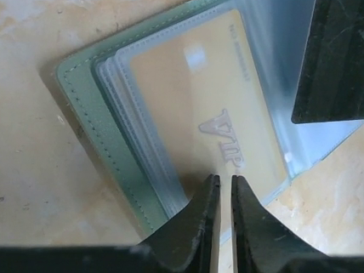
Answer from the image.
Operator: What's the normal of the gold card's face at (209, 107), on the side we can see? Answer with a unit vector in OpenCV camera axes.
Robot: x=0.50, y=0.14, z=-0.85
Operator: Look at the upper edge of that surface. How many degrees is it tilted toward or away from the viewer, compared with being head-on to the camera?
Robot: 6° toward the viewer
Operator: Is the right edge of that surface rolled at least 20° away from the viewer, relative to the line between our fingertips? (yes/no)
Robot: yes
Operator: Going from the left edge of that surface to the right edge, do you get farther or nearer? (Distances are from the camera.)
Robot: farther
